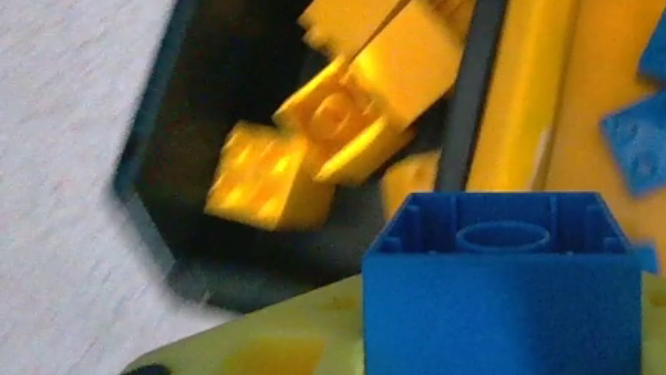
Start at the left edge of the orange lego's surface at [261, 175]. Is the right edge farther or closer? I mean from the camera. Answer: closer
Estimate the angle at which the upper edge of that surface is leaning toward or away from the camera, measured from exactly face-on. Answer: 6 degrees away
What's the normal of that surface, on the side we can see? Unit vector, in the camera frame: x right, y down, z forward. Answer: (-0.43, -0.07, -0.90)
